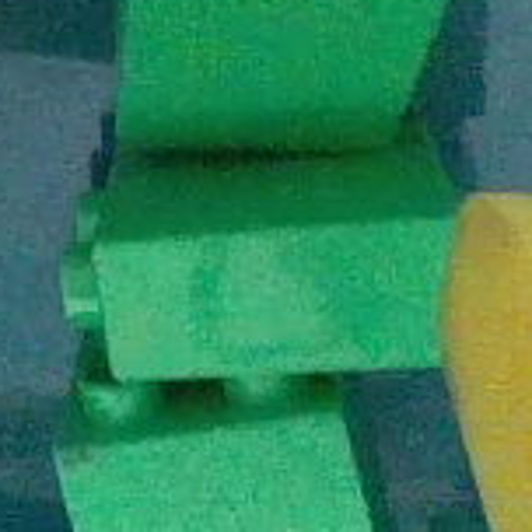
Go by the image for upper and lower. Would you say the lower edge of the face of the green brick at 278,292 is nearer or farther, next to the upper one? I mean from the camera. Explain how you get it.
Normal (right, down, forward): [0.04, 0.40, -0.92]
Result: farther
